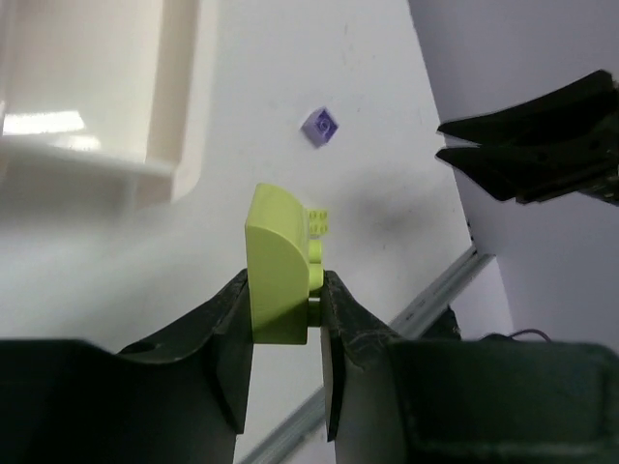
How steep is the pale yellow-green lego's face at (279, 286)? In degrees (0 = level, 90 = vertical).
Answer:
45 deg
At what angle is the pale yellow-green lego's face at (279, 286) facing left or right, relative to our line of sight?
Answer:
0 deg
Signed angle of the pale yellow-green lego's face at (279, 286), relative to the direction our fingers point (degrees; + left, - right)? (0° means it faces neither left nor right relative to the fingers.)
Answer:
-4
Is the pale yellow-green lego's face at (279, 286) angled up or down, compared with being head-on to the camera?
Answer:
Down
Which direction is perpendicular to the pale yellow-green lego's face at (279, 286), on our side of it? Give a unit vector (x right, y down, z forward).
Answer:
[0.06, 0.46, -0.89]
